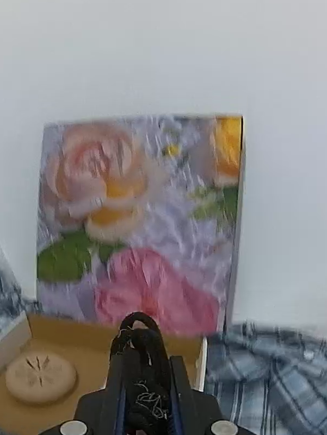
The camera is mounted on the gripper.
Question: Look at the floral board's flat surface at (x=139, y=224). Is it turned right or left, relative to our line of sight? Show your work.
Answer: Normal (right, down, forward): [-0.30, -0.01, -0.95]
Result: left

